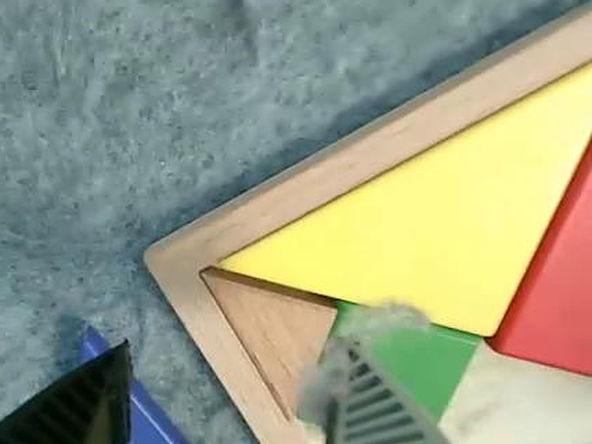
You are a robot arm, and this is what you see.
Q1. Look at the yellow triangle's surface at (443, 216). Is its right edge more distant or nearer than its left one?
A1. more distant

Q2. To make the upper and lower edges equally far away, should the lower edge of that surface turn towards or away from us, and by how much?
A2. turn it towards us by 15°

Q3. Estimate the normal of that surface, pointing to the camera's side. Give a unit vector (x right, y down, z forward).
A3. (0.15, 0.24, -0.96)

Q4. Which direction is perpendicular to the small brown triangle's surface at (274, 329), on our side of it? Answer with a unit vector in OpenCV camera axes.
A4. (0.12, 0.28, -0.95)

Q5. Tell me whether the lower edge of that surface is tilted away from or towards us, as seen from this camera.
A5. away from us

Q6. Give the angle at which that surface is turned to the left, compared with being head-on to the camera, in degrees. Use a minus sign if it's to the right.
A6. -6

